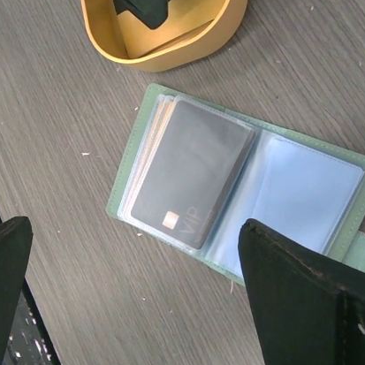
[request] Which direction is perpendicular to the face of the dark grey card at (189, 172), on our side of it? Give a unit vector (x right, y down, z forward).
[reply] (-0.20, 0.13, -0.97)
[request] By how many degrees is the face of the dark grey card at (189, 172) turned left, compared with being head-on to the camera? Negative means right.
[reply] 10
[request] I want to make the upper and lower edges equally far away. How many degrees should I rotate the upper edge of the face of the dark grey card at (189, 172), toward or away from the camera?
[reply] turn it away from the camera by 6°
